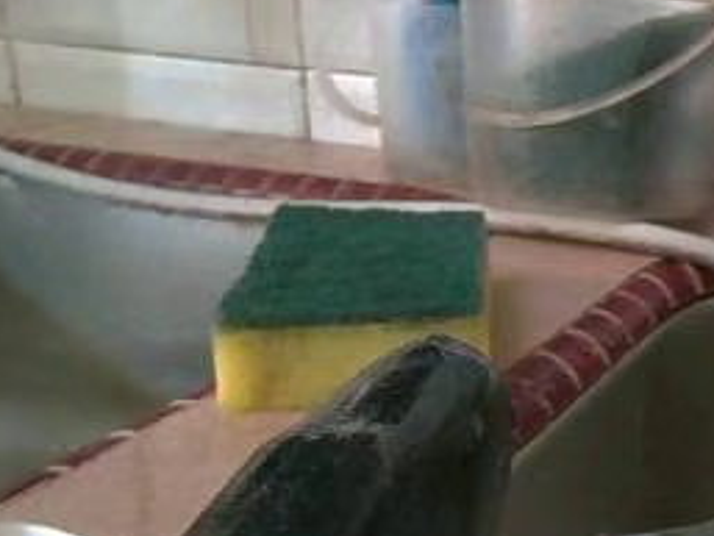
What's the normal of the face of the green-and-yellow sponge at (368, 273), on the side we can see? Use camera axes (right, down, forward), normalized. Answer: [-0.10, -0.93, -0.36]
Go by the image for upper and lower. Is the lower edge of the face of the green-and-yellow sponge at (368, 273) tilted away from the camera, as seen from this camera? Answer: No
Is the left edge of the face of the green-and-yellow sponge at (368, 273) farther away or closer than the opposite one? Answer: Farther away
